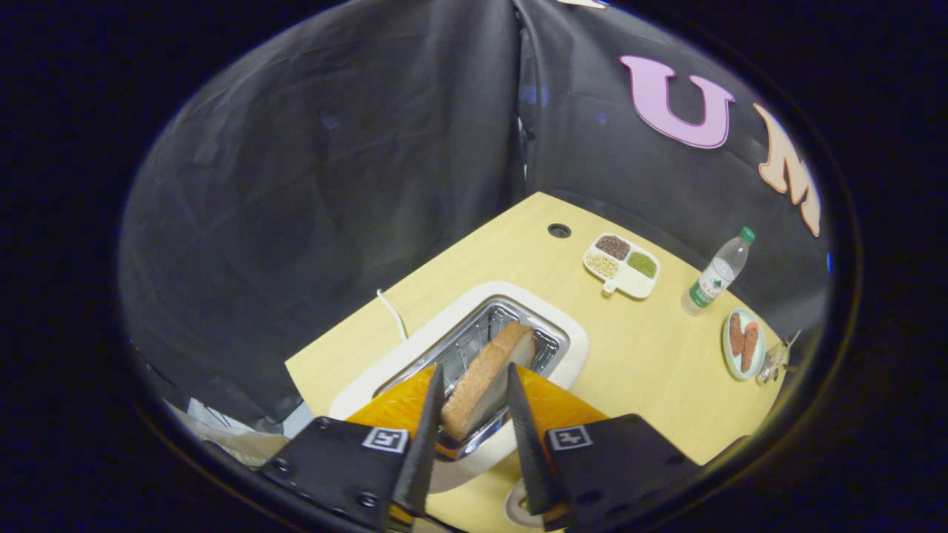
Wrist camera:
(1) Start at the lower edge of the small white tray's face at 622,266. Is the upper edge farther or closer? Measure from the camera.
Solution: Farther.
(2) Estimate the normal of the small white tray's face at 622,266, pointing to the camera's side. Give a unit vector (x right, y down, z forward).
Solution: [-0.06, -0.65, -0.76]
